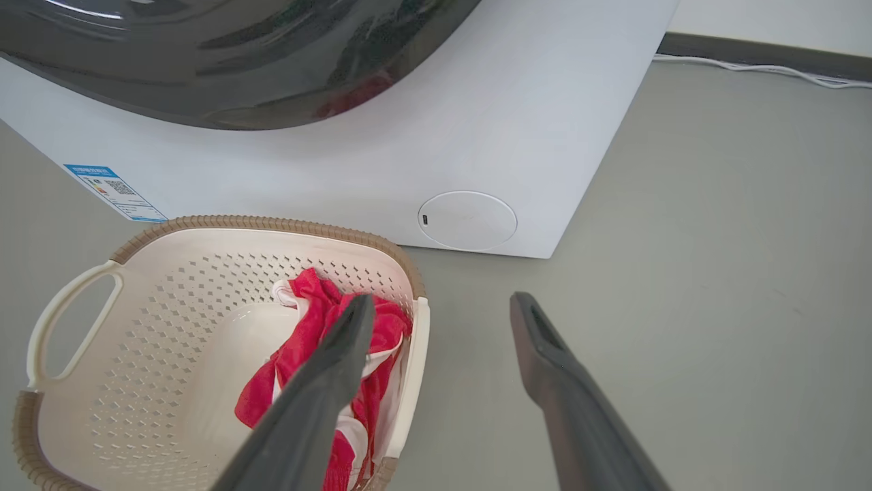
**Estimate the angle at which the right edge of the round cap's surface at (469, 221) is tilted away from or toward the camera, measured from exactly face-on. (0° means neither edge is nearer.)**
toward the camera by 6 degrees

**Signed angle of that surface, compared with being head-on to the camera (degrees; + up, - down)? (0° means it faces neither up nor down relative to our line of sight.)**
-54

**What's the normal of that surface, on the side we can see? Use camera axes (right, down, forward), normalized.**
[-0.12, 0.84, -0.52]

